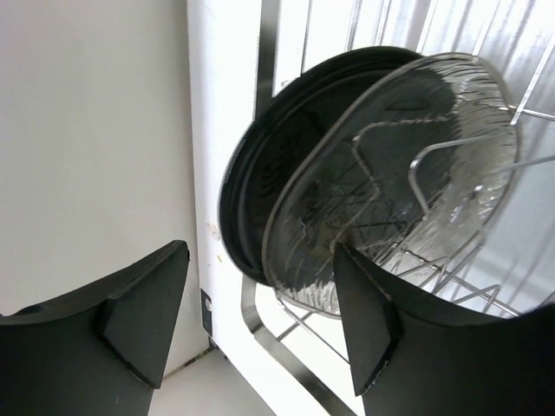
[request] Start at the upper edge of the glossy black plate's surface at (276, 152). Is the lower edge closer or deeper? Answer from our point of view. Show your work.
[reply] Normal (right, down, forward): x=0.37, y=0.54, z=-0.76
Result: deeper
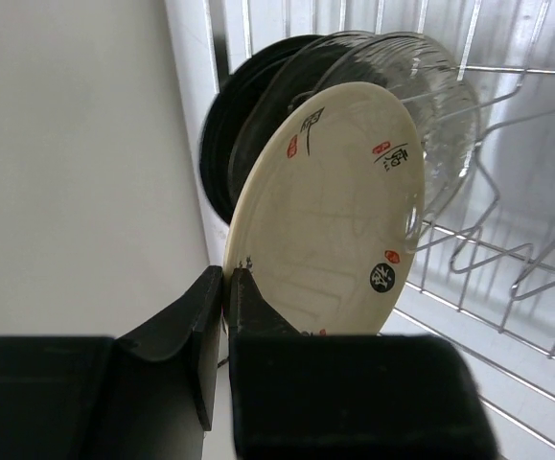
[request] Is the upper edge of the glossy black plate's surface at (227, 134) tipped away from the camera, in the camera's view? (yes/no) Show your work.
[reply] Normal (right, down, forward): x=0.25, y=0.50, z=-0.83
Result: no
